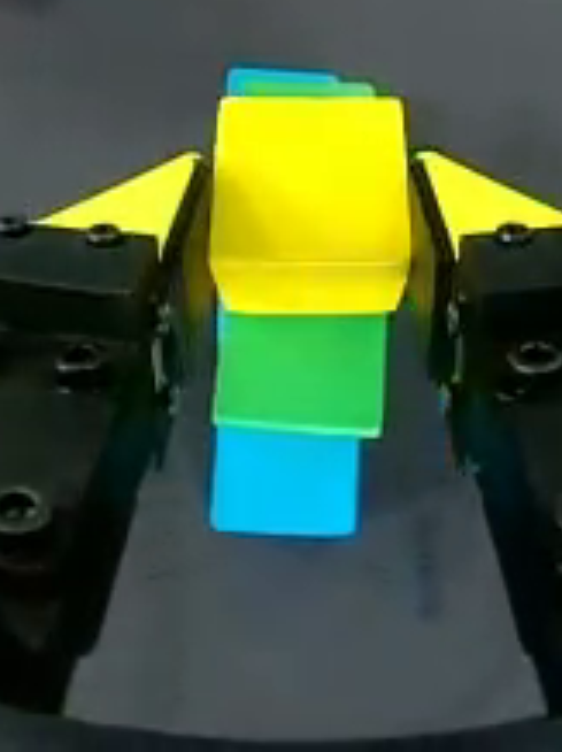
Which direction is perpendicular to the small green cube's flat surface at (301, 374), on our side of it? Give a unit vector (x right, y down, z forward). x=0.06, y=-0.08, z=-0.99
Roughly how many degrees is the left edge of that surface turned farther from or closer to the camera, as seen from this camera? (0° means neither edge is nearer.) Closer by 5°
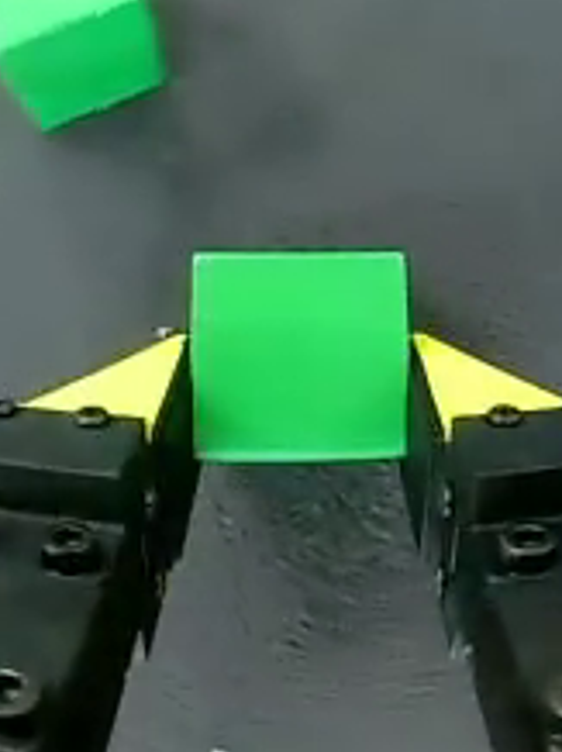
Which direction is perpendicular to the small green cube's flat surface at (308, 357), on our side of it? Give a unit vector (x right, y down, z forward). x=0.03, y=0.00, z=-1.00
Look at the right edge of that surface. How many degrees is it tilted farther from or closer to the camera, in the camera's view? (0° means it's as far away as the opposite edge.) Farther by 4°
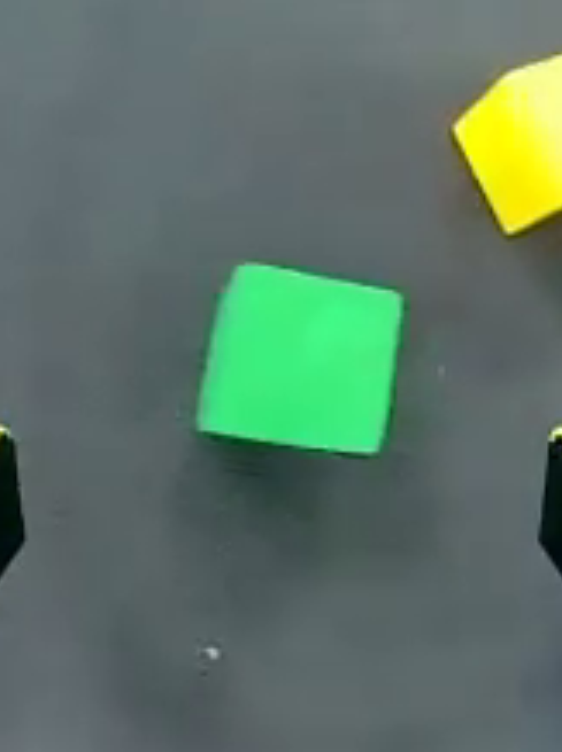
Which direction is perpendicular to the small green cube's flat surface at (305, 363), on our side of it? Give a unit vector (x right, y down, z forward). x=0.19, y=-0.07, z=-0.98
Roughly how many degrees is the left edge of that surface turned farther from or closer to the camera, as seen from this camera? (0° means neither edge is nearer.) Closer by 13°
